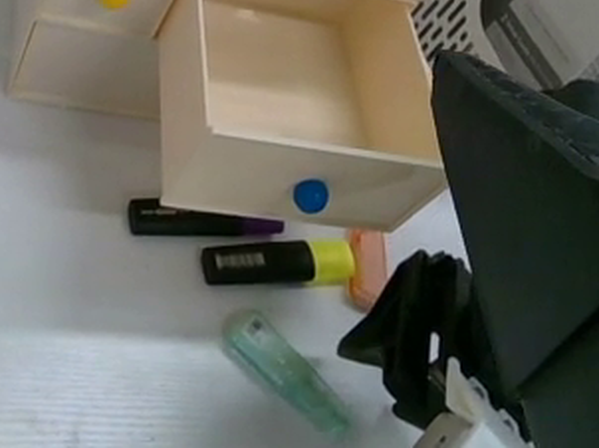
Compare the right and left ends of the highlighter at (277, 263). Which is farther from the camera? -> right
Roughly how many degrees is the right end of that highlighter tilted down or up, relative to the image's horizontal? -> up by 2°
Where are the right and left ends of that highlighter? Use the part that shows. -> (354, 261) and (201, 265)
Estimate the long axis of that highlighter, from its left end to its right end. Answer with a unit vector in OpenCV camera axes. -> (0.88, -0.01, 0.48)
